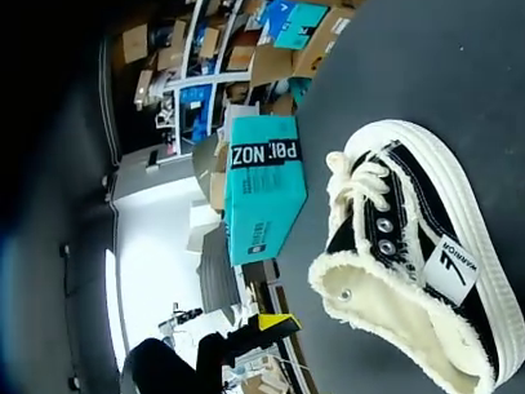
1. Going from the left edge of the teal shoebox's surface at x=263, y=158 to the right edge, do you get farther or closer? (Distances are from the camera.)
farther
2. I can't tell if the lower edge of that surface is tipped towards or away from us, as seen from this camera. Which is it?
towards
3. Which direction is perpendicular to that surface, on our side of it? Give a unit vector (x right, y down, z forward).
[0.13, -0.51, -0.85]
